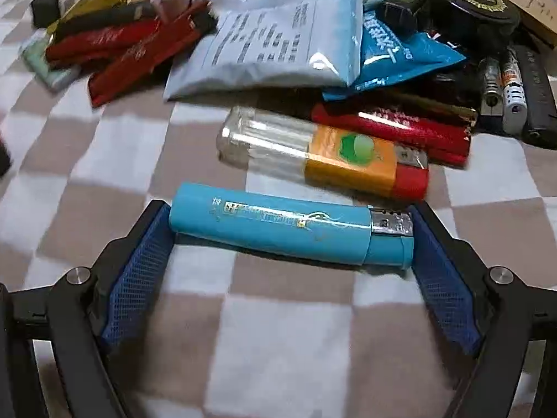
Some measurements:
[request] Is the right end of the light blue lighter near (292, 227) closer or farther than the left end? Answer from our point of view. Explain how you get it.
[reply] Ends: right (414, 244); left (172, 201)
Axis, left to right (right, down, forward): [0.97, 0.18, -0.17]
Result: closer
